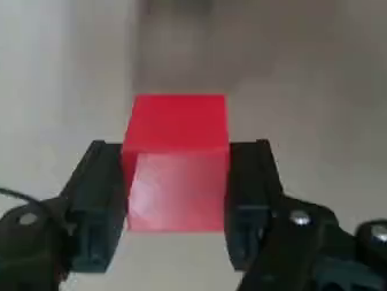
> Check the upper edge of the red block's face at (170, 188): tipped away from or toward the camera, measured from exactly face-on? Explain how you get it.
Normal (right, down, forward): (-0.05, 0.50, -0.87)
Result: Toward.
